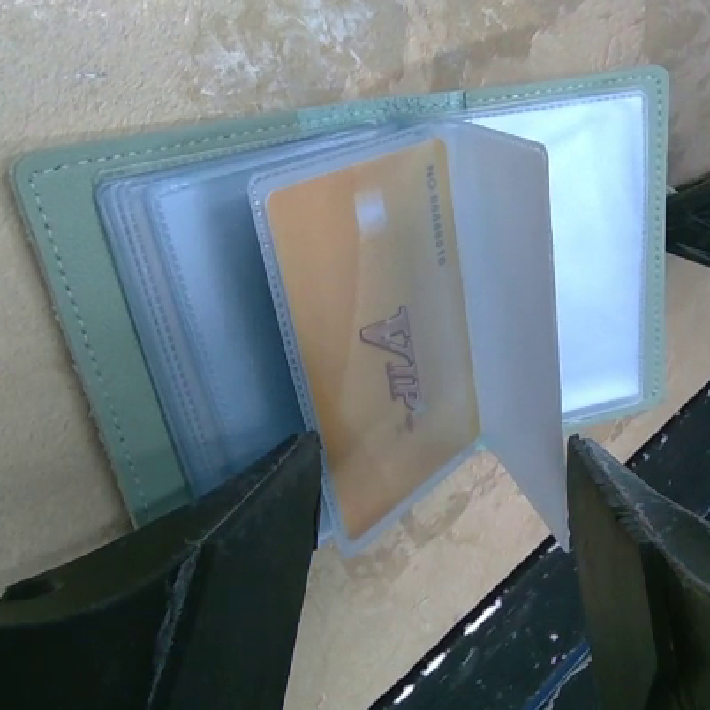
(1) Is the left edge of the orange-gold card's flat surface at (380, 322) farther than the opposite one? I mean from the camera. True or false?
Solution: False.
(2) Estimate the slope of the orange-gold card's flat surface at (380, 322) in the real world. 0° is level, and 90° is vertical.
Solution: 4°.
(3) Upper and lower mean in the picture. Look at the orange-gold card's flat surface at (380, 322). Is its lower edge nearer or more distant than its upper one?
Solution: More distant.
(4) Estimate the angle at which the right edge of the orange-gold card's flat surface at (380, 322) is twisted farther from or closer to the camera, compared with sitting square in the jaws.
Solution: Farther by 46°.
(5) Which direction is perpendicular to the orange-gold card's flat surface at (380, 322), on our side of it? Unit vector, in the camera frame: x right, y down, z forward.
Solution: x=0.60, y=0.25, z=-0.76
